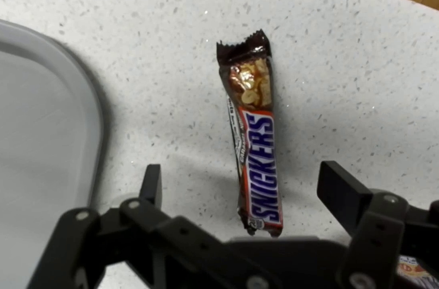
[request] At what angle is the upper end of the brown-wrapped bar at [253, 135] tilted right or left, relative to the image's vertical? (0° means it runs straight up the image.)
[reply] left by 6°
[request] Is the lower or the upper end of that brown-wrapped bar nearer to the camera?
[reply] upper
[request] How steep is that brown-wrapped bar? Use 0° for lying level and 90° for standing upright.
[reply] 4°
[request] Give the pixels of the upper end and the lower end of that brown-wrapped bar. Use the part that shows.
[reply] [242, 33] and [264, 236]
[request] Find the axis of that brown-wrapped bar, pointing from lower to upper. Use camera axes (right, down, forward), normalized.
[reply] (-0.13, -0.94, -0.33)
